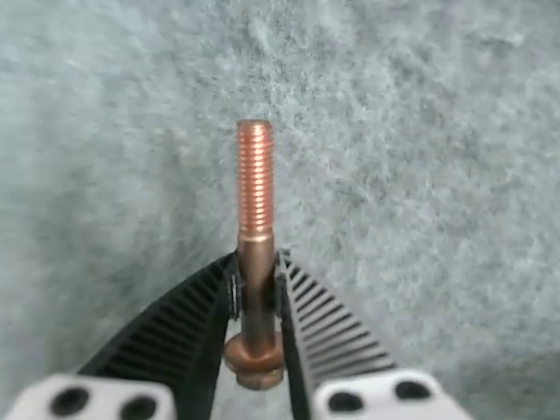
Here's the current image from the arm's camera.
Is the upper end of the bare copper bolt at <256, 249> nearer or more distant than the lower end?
nearer

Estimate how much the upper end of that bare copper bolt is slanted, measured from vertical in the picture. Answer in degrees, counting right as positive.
0

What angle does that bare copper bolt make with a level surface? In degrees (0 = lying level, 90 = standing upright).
4 degrees

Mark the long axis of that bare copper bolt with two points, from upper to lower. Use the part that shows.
<256, 120> and <257, 389>

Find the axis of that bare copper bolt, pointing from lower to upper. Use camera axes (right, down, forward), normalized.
[0.01, -0.96, -0.27]

